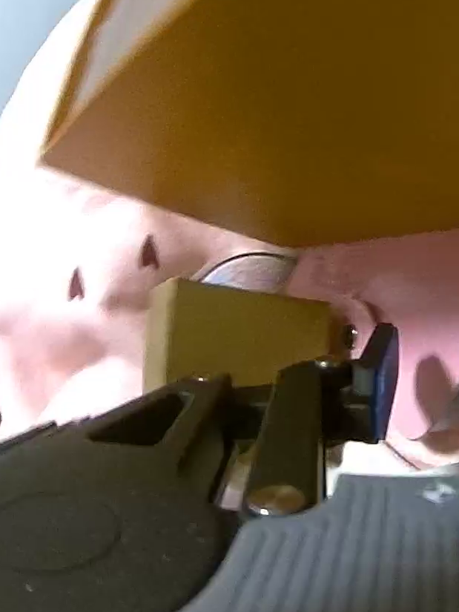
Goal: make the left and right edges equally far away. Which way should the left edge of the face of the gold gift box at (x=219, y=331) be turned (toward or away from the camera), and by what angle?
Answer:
Turn it 19 deg away from the camera
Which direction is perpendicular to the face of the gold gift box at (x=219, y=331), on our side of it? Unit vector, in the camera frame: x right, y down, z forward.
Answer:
[0.35, -0.02, -0.94]
